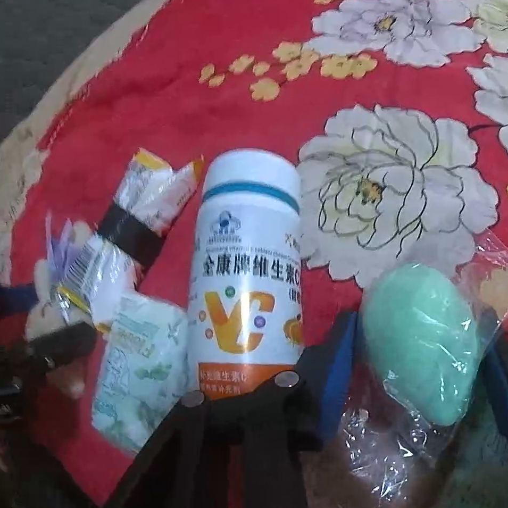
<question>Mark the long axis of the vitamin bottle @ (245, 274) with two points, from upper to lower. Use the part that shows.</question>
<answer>(255, 148) and (252, 400)</answer>
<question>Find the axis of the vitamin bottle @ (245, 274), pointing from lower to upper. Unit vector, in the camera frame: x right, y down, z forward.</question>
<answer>(0.03, -0.93, 0.37)</answer>
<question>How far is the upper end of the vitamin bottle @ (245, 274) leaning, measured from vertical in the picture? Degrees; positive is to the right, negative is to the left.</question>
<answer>1</answer>
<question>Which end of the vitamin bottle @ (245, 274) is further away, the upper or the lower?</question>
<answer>upper</answer>
